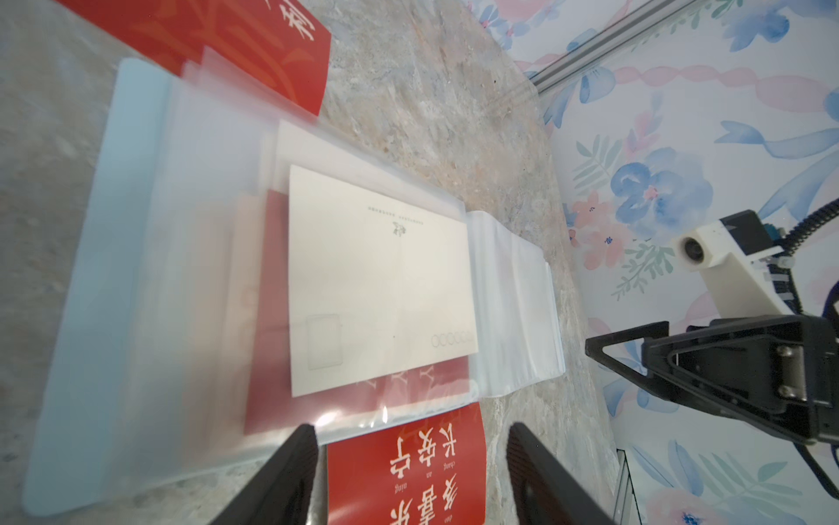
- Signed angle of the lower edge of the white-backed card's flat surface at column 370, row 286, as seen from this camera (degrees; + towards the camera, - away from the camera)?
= 13
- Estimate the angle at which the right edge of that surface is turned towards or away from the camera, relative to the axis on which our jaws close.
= Away by 45°.
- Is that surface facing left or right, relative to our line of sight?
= Right.
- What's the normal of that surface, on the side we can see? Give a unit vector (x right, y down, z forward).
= x=0.72, y=-0.23, z=-0.65
